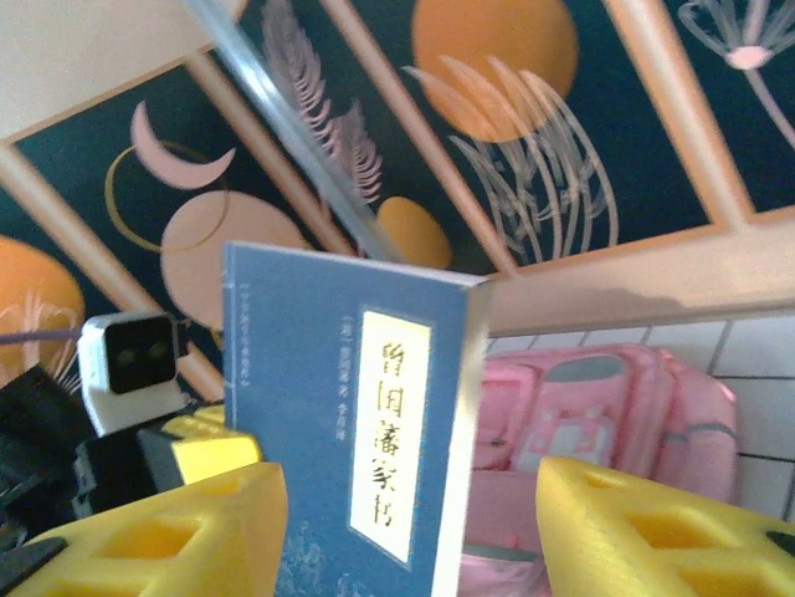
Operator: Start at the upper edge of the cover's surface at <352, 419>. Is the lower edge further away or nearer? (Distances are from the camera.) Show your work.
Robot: Normal (right, down, forward): (-0.60, 0.12, -0.79)
Result: Further away.
